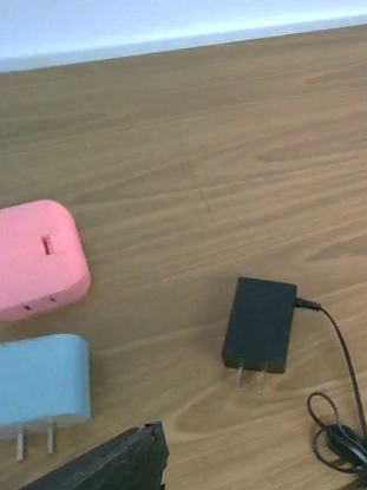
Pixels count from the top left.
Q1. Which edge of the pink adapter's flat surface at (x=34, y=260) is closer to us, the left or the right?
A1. Right

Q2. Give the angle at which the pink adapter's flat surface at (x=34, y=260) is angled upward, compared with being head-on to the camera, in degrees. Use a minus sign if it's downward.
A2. 31

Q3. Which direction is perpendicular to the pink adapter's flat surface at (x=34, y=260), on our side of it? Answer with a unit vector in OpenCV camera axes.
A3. x=-0.10, y=-0.52, z=-0.85

